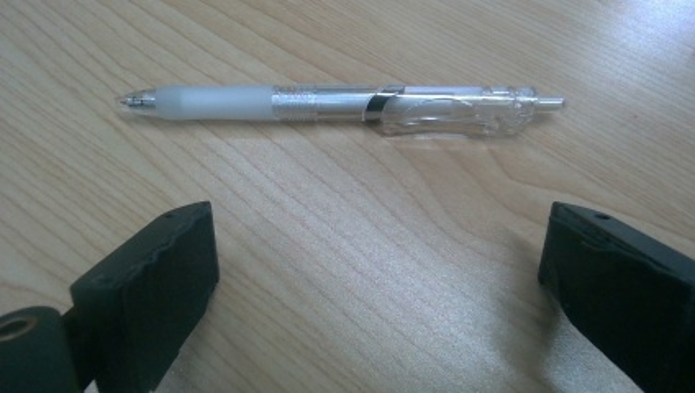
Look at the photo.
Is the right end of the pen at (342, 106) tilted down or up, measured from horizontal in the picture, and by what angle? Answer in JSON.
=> {"direction": "down", "degrees": 2}
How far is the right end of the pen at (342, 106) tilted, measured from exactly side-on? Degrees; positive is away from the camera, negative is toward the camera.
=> -2
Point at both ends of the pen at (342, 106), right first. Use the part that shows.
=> (561, 113) and (117, 99)
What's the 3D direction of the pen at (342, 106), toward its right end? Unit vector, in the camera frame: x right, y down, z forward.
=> [1.00, 0.03, 0.00]
